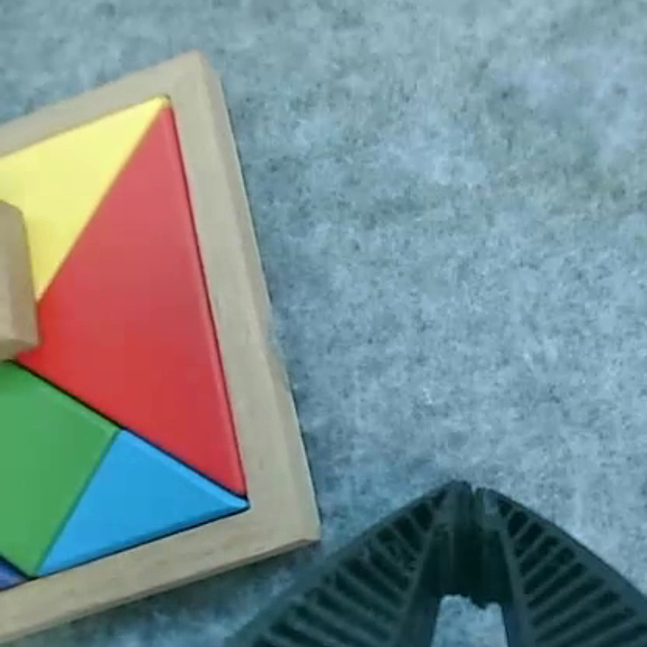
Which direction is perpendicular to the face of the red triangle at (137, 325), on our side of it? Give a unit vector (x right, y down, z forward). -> x=-0.38, y=-0.29, z=-0.88
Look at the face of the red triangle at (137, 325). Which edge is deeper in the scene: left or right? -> The left edge
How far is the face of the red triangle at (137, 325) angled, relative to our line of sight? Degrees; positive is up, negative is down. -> 20
